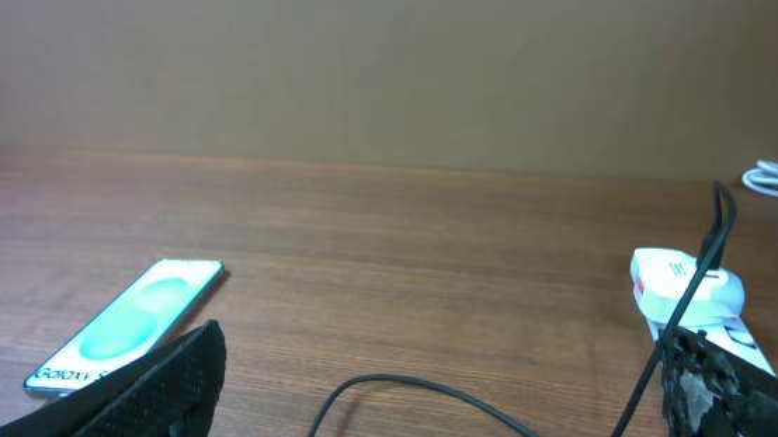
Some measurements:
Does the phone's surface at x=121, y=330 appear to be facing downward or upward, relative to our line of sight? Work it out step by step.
Normal (right, down, forward): [-0.08, -0.87, -0.49]
Result: upward

